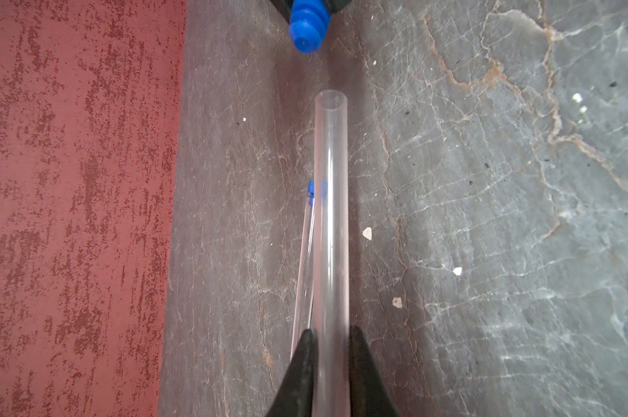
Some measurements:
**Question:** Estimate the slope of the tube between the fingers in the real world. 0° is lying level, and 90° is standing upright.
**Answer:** 4 degrees

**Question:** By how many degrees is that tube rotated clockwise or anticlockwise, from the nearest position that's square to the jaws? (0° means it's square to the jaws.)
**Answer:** clockwise by 1 degree

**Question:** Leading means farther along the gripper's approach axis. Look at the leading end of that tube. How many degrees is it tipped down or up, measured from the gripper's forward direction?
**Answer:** up by 51 degrees

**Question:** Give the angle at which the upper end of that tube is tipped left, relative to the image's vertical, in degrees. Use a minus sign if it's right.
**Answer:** -1

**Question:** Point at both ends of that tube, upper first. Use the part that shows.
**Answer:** x=333, y=90 and x=329, y=416

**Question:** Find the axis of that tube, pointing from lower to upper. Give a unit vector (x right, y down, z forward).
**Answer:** [0.03, -0.98, 0.21]

